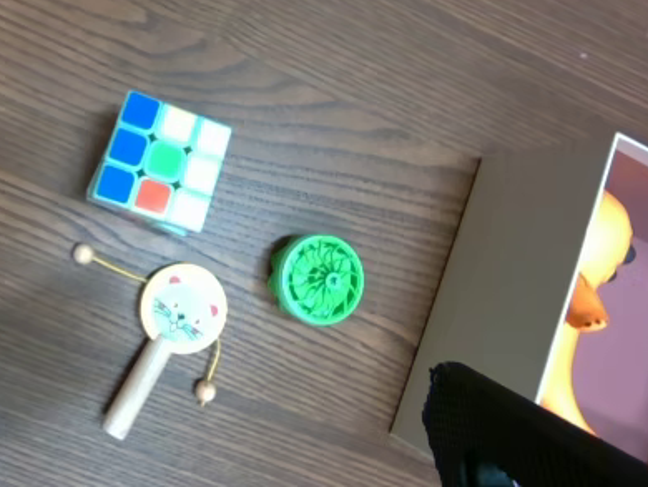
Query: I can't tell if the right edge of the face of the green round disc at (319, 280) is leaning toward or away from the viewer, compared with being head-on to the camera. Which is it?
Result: away
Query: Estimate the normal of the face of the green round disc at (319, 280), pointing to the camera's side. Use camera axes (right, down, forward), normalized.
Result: x=0.42, y=0.02, z=-0.91
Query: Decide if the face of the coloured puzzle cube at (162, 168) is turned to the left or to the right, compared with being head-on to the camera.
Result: right
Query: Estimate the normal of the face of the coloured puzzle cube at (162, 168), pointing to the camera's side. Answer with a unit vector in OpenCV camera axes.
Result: x=0.45, y=0.01, z=-0.89
